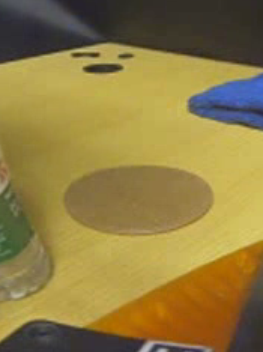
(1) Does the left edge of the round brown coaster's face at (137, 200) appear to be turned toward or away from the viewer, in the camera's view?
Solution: Away
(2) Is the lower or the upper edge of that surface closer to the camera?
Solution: Lower
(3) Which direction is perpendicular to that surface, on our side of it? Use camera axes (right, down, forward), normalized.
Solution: (-0.12, -0.86, -0.50)
